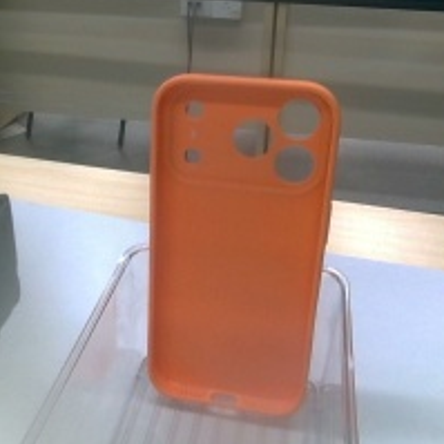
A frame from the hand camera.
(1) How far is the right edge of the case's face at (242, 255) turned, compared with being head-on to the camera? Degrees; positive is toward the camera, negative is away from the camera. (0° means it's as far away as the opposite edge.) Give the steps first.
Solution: Normal (right, down, forward): (-0.14, 0.33, -0.93)
Result: 6
